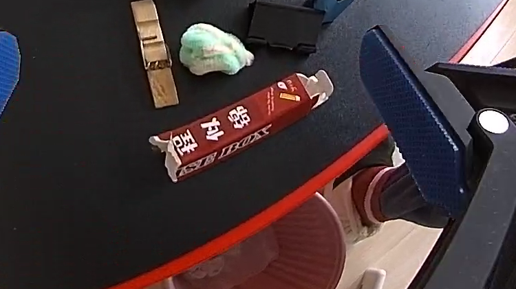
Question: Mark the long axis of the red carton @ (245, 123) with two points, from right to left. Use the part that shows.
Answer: (328, 77) and (159, 162)

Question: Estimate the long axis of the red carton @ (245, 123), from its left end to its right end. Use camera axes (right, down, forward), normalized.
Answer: (0.83, -0.46, 0.33)

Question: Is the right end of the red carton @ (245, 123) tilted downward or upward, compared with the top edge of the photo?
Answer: up

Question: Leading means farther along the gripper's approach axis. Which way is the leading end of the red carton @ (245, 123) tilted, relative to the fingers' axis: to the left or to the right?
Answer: right

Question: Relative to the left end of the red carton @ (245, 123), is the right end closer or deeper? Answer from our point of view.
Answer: deeper

